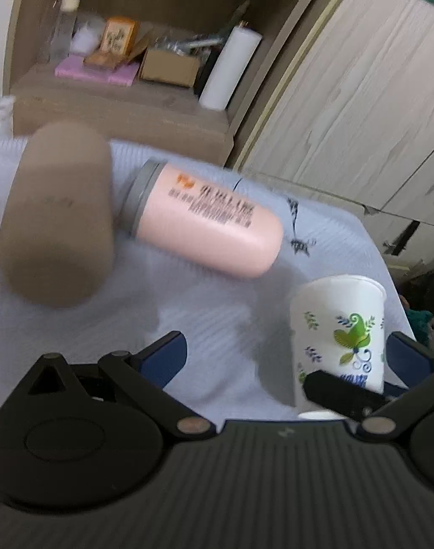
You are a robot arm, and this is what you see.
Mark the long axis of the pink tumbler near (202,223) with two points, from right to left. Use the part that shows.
(277,255) and (128,191)
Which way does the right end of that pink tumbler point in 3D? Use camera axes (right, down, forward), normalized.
x=0.91, y=0.34, z=0.26
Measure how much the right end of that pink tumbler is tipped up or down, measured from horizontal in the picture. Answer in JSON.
{"direction": "down", "degrees": 23}
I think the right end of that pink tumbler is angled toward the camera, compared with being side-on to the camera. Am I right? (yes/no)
no
